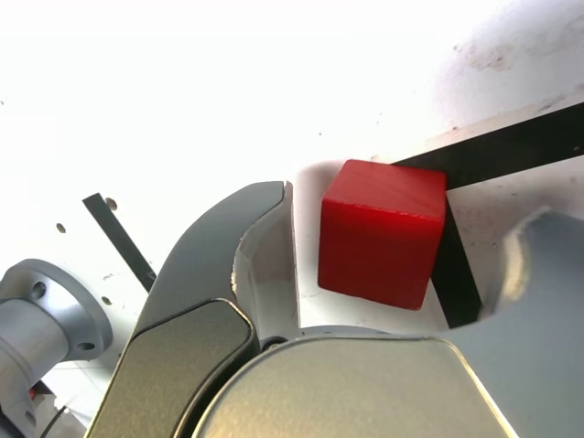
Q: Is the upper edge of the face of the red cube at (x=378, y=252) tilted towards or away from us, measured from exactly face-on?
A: Towards
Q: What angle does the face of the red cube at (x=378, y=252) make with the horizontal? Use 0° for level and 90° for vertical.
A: 6°
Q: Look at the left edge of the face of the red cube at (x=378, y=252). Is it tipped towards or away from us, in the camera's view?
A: Away
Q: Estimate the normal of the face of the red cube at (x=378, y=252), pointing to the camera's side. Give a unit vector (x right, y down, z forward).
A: [-0.38, 0.39, -0.84]
